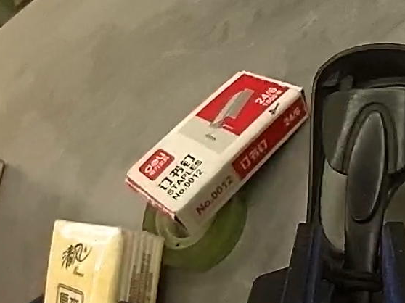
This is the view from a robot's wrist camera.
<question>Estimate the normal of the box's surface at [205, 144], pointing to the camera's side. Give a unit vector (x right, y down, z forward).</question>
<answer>(-0.41, -0.66, -0.63)</answer>
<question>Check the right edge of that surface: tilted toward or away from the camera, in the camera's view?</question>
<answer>toward the camera</answer>
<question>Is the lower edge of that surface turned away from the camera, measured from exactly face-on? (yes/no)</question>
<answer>no</answer>
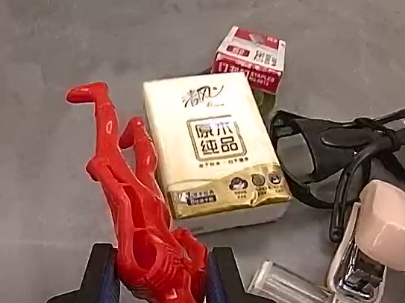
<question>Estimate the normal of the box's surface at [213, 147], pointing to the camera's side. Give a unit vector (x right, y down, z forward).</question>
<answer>(0.15, -0.54, -0.83)</answer>
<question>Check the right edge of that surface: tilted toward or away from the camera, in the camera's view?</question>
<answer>away from the camera</answer>
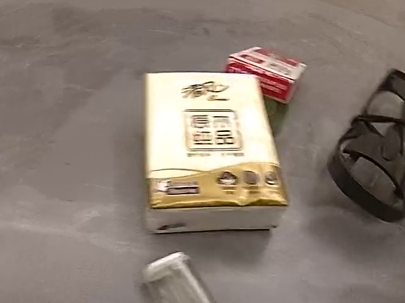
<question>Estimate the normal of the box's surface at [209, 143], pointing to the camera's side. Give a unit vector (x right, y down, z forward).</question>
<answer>(0.11, -0.61, -0.79)</answer>
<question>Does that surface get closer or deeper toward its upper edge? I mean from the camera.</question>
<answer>deeper</answer>
